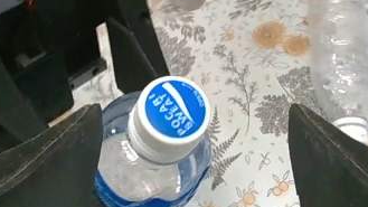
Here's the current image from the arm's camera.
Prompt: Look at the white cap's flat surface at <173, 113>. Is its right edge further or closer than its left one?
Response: Further

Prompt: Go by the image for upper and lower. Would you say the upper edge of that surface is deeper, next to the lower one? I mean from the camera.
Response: Yep

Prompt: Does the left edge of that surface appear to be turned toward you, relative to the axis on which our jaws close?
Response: Yep

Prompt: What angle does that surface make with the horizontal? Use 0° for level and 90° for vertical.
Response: 43°

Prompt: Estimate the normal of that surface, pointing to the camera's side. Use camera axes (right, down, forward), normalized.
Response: x=0.28, y=-0.26, z=-0.93

